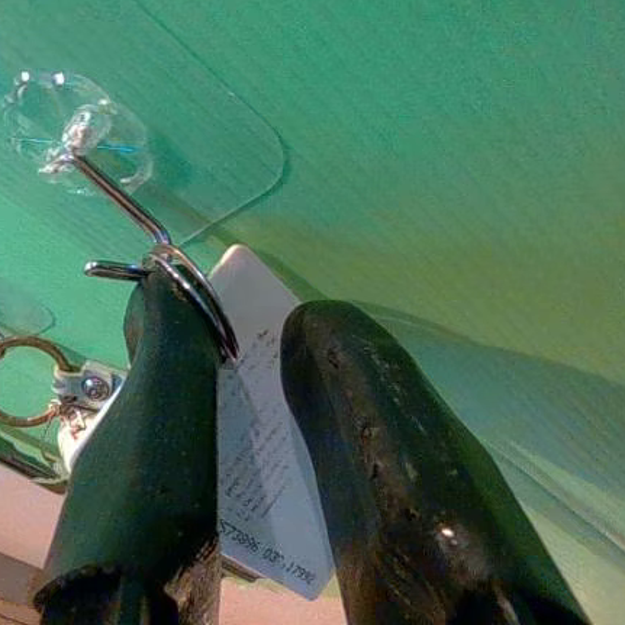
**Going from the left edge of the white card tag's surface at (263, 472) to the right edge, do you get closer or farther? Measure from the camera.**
farther

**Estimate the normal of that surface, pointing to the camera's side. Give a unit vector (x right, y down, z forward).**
(0.57, -0.19, -0.80)

